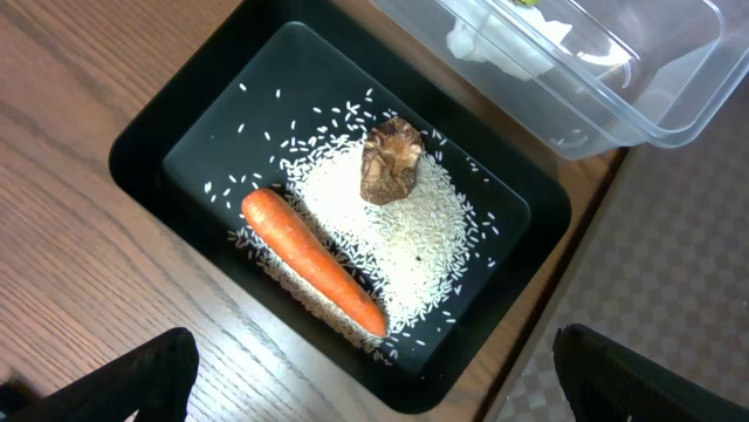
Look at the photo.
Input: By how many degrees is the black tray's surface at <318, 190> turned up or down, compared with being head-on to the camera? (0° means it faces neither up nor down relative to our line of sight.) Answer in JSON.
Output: {"direction": "up", "degrees": 8}
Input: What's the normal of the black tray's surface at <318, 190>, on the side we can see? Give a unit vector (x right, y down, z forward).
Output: (0.04, -0.09, -1.00)
